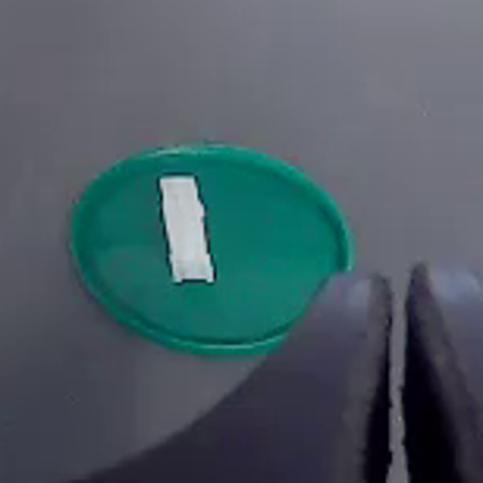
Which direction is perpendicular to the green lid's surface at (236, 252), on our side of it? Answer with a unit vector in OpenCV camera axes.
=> x=-0.03, y=-0.61, z=-0.79
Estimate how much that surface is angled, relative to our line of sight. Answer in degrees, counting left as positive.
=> 2
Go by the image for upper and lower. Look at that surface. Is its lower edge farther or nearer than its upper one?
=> nearer
